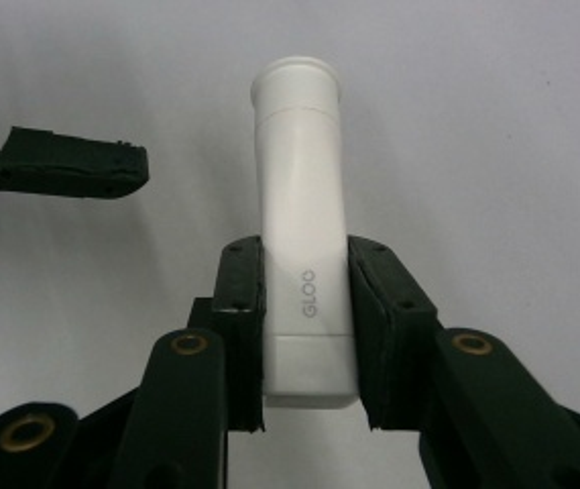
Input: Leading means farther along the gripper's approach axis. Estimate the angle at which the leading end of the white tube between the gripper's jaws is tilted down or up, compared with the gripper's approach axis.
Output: 51° up
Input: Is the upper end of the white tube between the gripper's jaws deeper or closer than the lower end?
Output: deeper
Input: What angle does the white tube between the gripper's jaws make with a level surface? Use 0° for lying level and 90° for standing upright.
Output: 3°
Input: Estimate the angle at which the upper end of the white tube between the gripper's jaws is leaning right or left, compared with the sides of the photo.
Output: 3° left
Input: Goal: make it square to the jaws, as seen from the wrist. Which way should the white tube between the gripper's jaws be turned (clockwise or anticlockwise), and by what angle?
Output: turn it 2° clockwise
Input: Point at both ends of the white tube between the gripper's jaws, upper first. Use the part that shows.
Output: (294, 57) and (314, 408)
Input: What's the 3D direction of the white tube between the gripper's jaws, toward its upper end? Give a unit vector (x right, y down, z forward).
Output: (-0.04, -0.93, 0.36)
